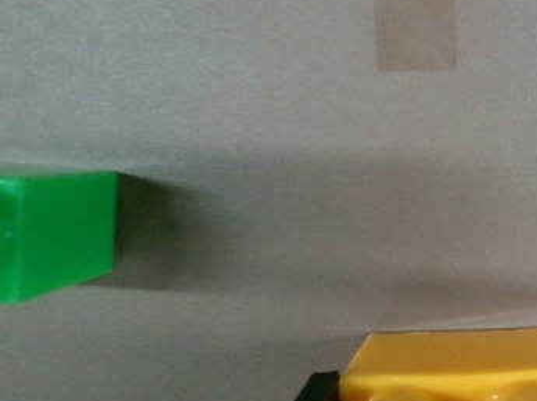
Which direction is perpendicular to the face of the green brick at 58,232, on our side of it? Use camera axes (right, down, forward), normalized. [0.92, 0.09, -0.37]
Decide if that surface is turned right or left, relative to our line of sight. right
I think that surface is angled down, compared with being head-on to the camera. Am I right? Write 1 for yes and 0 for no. 1
